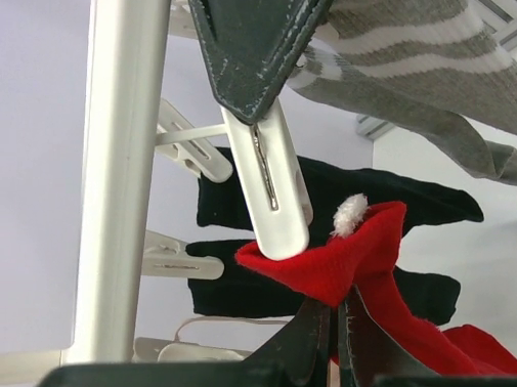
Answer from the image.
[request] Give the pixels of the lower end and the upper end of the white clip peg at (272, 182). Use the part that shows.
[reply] (287, 258) and (257, 102)
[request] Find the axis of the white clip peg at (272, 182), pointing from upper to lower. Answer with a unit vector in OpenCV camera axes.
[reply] x=0.19, y=0.97, z=0.16
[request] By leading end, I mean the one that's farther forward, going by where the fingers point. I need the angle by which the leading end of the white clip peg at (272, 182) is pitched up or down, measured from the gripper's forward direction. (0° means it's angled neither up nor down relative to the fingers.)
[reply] up by 58°
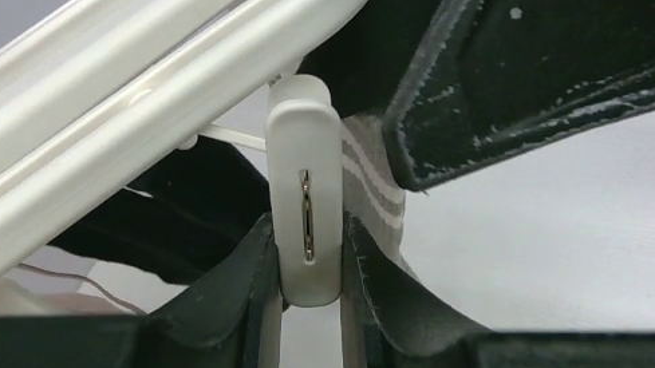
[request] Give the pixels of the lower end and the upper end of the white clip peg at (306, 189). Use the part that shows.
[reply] (313, 306) and (299, 75)
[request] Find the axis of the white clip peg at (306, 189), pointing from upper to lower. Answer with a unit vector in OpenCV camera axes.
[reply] x=0.03, y=0.88, z=0.47
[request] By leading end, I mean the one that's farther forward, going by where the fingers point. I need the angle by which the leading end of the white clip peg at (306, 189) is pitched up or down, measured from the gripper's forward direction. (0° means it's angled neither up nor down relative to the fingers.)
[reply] up by 65°
